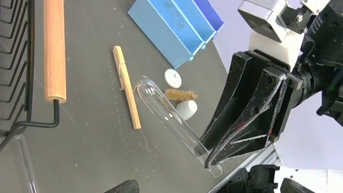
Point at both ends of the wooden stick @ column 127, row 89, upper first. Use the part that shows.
column 115, row 46 and column 139, row 129
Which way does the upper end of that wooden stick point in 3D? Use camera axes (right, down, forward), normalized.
(-0.27, -0.93, 0.26)
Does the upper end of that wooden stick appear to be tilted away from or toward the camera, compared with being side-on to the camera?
away from the camera
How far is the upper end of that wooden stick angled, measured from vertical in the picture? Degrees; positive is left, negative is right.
16
